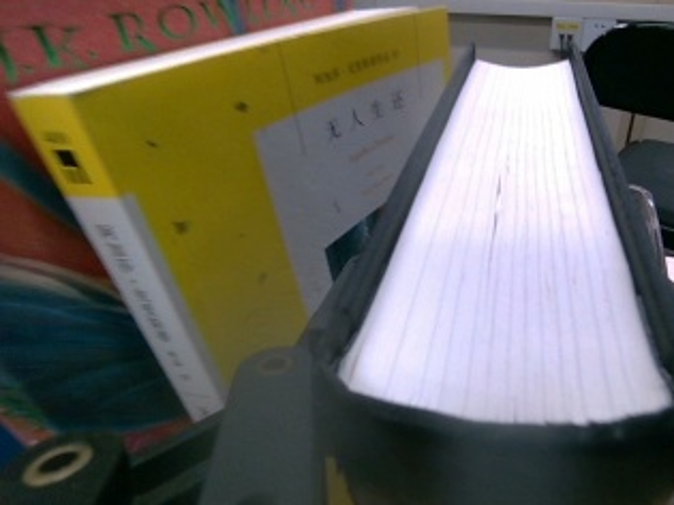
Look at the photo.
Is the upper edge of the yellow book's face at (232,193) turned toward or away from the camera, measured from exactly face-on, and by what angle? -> Toward by 7 deg.
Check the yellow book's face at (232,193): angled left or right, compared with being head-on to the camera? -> Right.
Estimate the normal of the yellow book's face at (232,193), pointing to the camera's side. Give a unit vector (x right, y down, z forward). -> x=0.79, y=0.17, z=-0.59
